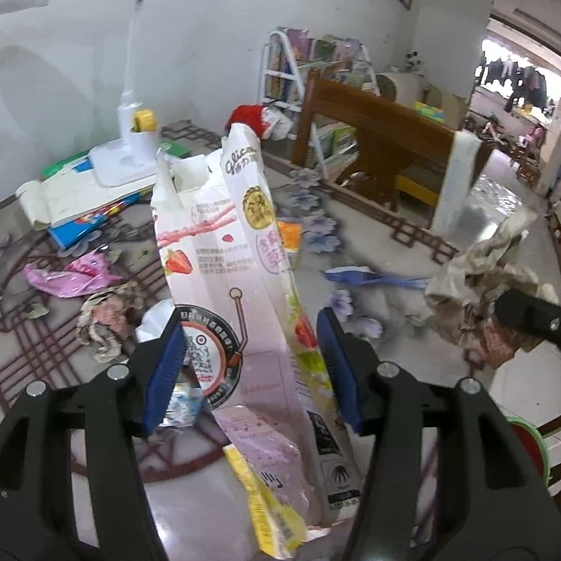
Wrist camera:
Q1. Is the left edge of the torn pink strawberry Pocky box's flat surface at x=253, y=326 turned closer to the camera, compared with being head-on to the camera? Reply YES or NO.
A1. NO

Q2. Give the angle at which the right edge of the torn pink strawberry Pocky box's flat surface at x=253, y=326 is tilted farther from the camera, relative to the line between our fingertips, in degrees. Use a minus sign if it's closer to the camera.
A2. -19

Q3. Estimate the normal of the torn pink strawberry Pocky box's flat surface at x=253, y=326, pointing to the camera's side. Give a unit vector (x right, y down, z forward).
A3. [-0.23, 0.01, -0.97]

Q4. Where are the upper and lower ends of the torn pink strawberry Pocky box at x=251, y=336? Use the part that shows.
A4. x=189, y=136 and x=323, y=526

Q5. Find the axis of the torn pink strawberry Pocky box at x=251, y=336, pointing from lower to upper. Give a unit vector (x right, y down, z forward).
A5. [-0.33, -0.94, 0.08]

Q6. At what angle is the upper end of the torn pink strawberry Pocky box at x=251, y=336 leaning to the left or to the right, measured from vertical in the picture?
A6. 19° left

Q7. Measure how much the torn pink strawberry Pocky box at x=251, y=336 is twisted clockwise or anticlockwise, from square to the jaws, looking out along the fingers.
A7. 21° anticlockwise

